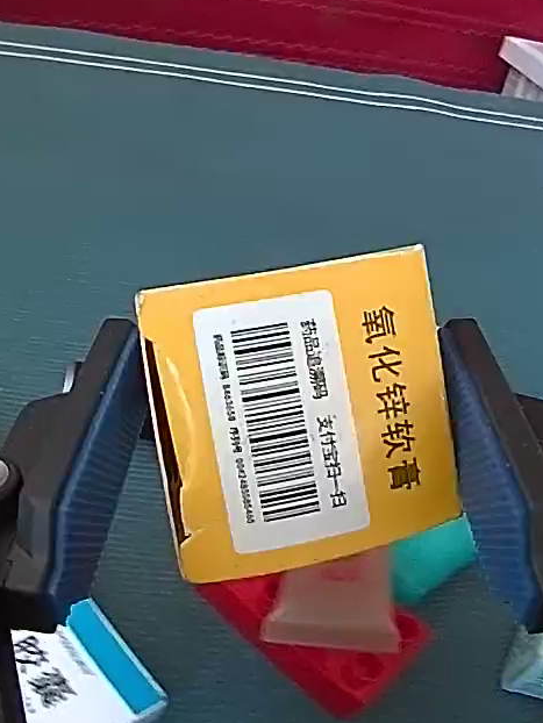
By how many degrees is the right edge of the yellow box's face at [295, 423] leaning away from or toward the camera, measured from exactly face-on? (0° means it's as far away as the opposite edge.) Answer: Away by 6°
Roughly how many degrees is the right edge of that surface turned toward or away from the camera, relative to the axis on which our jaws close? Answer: Away by 4°
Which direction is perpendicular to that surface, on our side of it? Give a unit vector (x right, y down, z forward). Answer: [0.08, -0.06, -0.99]
